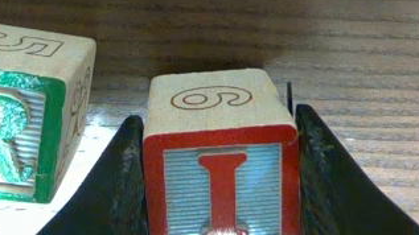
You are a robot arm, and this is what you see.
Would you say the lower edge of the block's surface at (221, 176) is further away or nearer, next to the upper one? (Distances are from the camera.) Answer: further away
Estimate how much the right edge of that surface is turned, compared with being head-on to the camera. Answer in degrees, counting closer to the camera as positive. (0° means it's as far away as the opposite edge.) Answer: -6
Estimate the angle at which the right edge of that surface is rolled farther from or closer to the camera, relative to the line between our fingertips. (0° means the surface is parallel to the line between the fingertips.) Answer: 4° farther
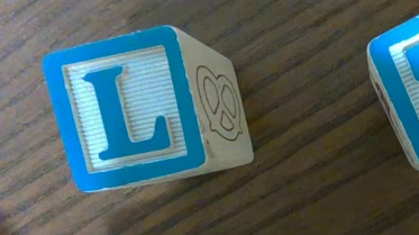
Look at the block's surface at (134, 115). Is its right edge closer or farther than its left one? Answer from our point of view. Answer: closer
